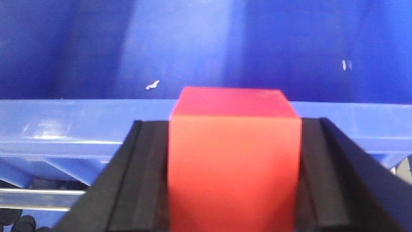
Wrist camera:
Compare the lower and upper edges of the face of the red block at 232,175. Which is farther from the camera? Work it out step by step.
Normal (right, down, forward): x=0.01, y=0.30, z=-0.95
Result: Lower

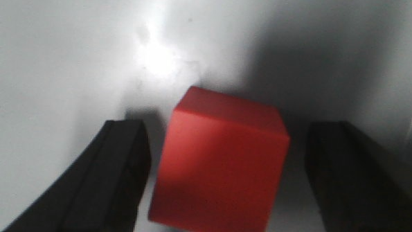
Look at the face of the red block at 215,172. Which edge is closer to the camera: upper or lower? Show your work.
Normal (right, down, forward): x=-0.13, y=0.21, z=-0.97
Result: Upper

